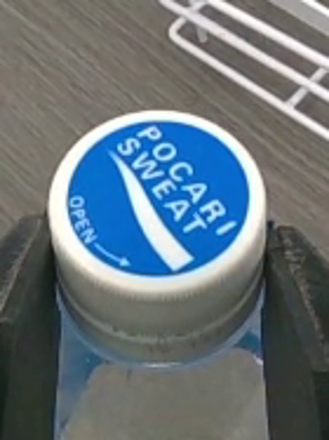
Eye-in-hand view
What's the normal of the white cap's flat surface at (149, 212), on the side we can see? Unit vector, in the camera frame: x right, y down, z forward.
[-0.04, -0.46, -0.88]
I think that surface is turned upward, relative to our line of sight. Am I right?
Yes
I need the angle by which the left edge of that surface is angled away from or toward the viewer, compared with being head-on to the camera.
Away by 4 degrees
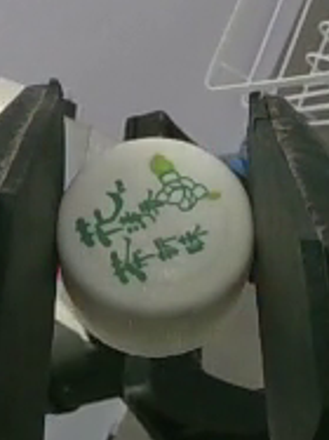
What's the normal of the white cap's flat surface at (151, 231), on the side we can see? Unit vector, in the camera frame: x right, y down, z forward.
[0.06, -0.49, -0.87]
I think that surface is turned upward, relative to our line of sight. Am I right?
Yes
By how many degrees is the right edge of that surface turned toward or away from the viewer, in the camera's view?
Away by 3 degrees
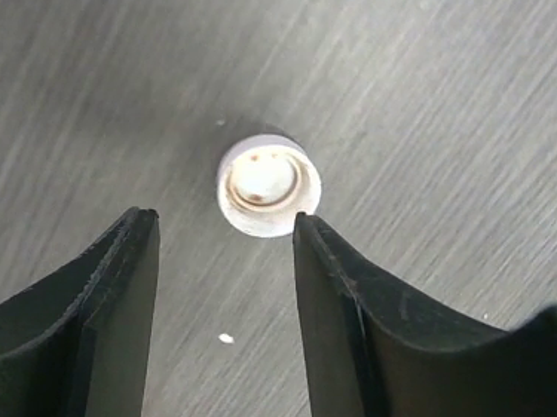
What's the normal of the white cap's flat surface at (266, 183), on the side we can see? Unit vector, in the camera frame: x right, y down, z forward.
[0.08, 0.51, -0.86]
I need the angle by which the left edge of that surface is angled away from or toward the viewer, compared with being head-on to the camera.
Toward by 4 degrees
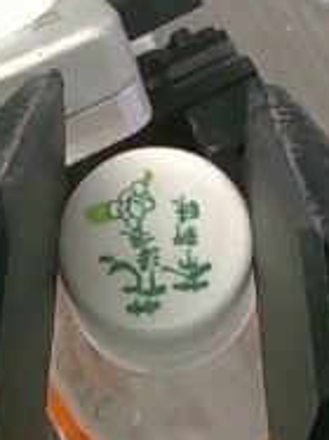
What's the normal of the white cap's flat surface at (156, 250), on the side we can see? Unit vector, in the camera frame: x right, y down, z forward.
[-0.08, -0.22, -0.97]
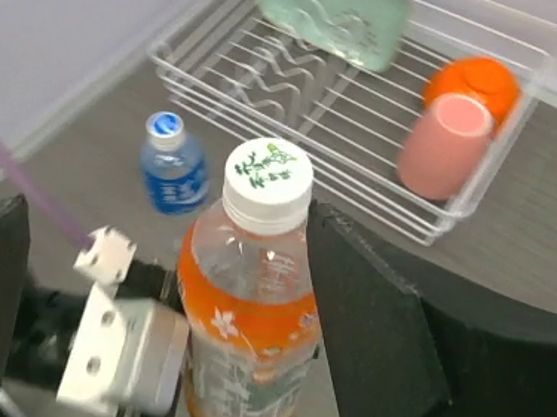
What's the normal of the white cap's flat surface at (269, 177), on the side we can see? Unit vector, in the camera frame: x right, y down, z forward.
[0.01, -0.58, -0.81]
